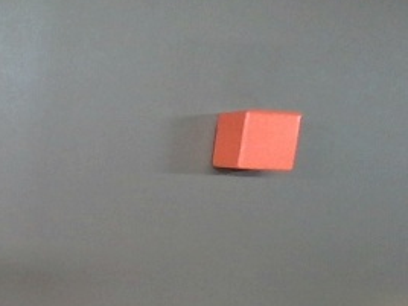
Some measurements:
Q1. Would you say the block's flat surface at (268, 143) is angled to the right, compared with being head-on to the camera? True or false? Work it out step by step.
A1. Normal (right, down, forward): x=0.45, y=0.07, z=-0.89
Result: True.

